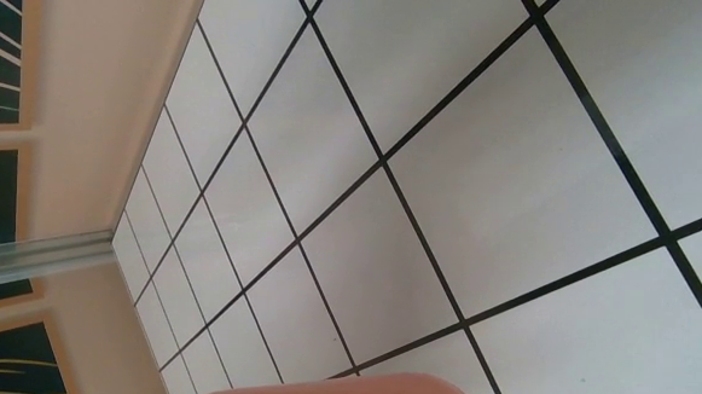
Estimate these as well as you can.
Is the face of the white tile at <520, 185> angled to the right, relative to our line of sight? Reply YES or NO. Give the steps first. Normal (right, down, forward): x=-0.72, y=0.11, z=-0.69
Result: NO
